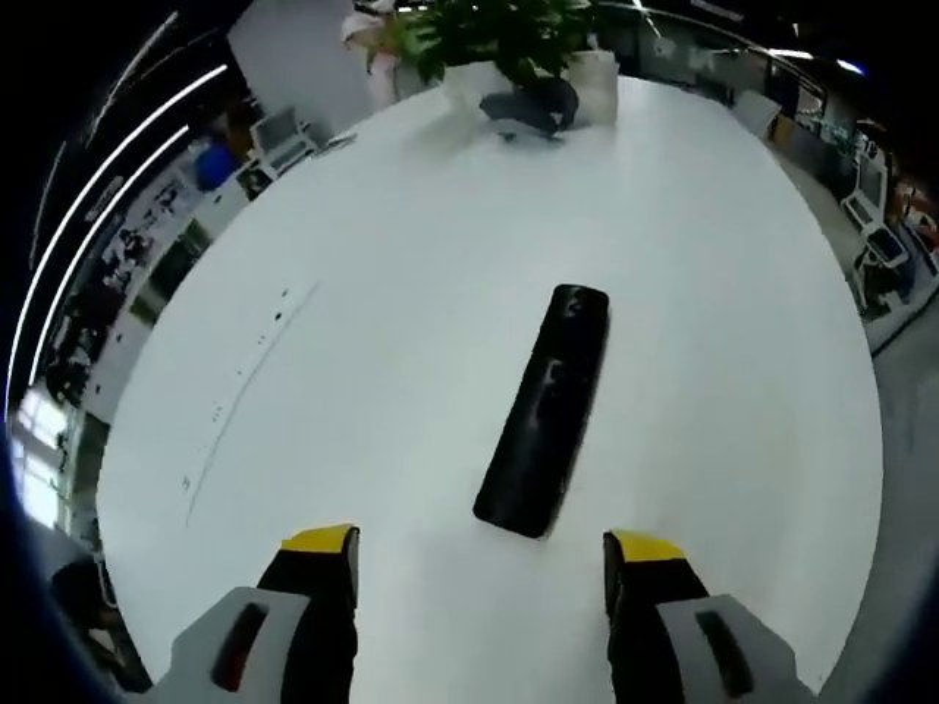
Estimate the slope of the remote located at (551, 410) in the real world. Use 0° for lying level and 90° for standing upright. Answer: 1 deg
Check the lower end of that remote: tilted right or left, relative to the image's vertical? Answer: left
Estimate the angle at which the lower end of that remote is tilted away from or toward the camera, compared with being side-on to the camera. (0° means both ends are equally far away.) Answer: toward by 22 deg
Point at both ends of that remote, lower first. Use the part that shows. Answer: (509, 531) and (585, 286)
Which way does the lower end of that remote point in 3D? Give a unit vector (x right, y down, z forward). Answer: x=-0.37, y=0.84, z=-0.40
